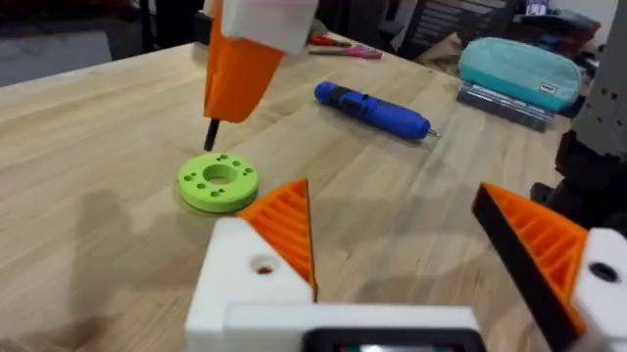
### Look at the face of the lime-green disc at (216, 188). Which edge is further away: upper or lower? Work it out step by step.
Normal (right, down, forward): x=0.18, y=-0.77, z=-0.61
Result: upper

